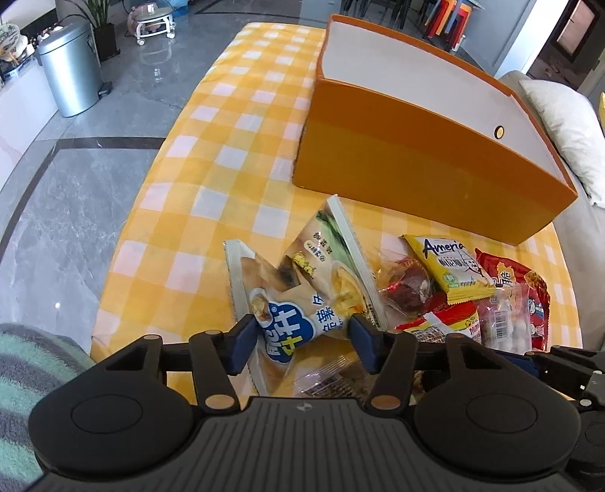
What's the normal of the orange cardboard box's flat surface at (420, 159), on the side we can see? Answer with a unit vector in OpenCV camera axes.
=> x=-0.13, y=0.86, z=-0.50
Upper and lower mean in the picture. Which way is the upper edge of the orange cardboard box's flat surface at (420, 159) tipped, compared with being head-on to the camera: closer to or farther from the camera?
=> closer
